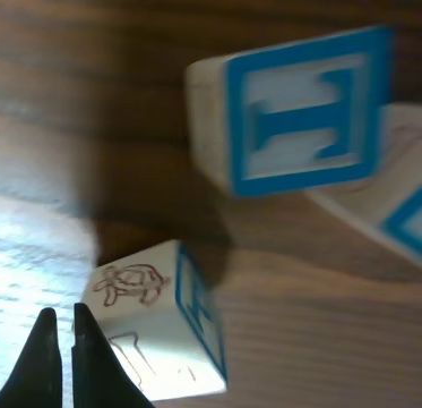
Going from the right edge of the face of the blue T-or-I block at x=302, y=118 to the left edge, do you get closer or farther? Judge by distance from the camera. Closer
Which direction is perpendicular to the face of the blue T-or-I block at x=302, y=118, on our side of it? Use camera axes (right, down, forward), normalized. x=0.27, y=0.32, z=-0.91
